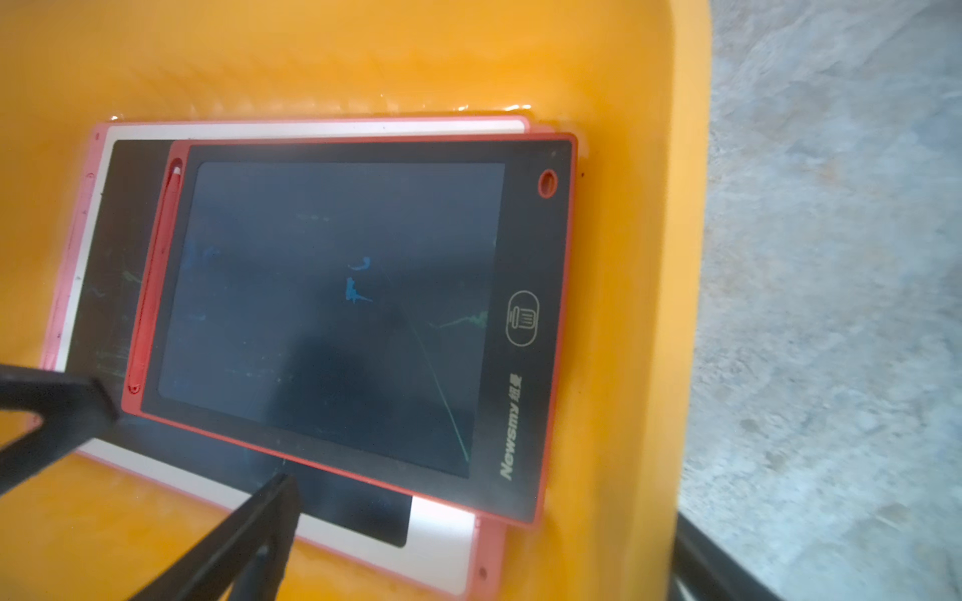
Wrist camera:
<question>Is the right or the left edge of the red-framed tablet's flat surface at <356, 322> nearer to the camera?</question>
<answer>Right.</answer>
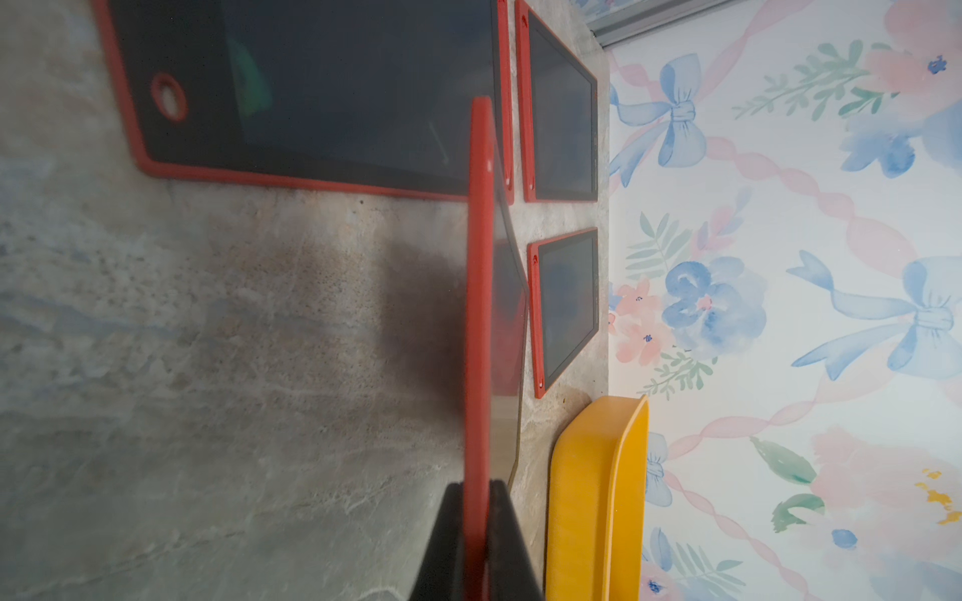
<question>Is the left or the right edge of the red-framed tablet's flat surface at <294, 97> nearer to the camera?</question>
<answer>Left.</answer>
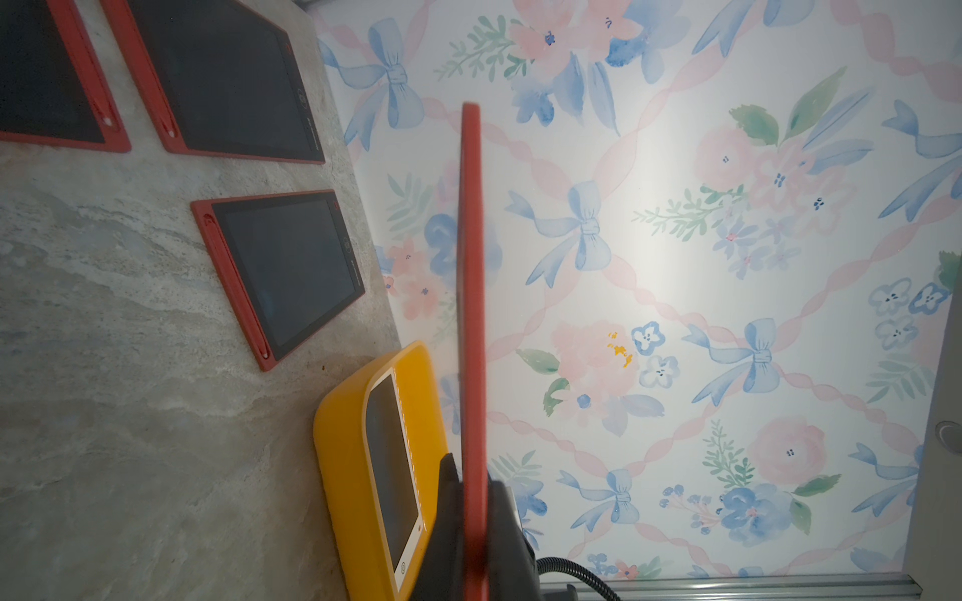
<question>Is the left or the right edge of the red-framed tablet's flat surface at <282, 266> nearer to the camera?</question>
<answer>Left.</answer>
